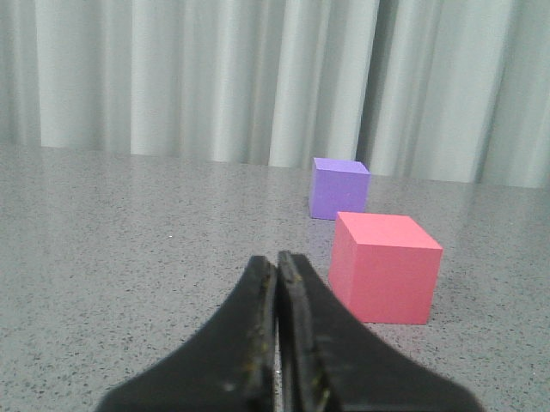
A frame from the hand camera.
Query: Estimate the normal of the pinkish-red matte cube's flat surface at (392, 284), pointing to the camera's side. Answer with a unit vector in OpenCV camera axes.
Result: x=0.05, y=0.36, z=-0.93
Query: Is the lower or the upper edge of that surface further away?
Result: lower
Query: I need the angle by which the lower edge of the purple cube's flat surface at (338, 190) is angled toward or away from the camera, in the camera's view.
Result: away by 19°
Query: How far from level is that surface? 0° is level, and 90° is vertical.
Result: 89°
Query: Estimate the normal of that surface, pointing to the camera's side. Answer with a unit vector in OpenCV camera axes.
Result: x=0.00, y=0.35, z=-0.94
